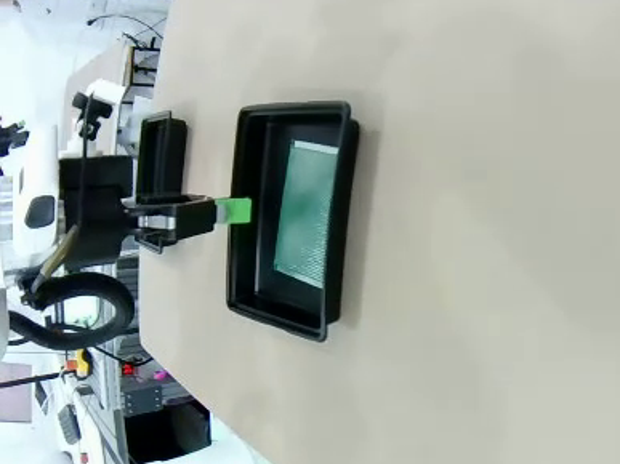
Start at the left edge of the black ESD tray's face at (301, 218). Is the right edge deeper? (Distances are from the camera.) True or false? false
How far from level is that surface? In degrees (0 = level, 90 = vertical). 2°
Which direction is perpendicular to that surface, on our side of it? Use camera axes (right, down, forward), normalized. (-0.83, 0.03, -0.56)
